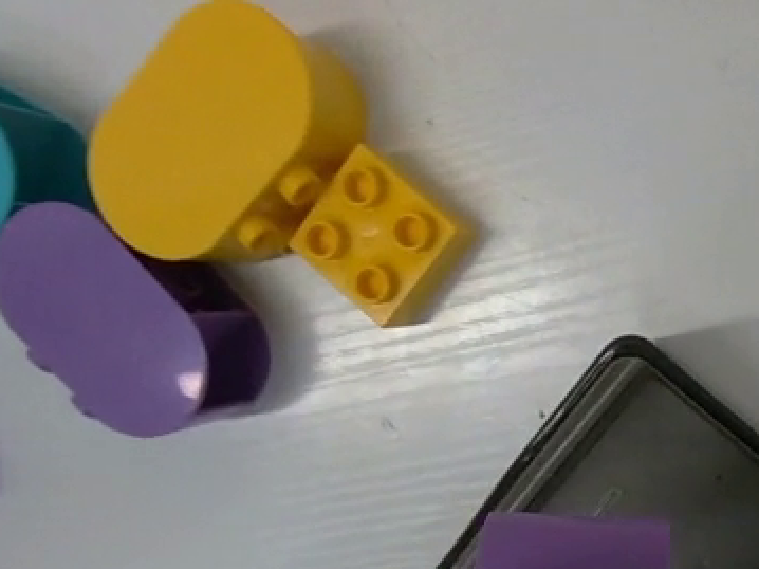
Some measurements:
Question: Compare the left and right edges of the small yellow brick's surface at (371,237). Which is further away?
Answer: the left edge

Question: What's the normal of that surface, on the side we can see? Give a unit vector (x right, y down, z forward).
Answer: x=-0.30, y=0.03, z=-0.95

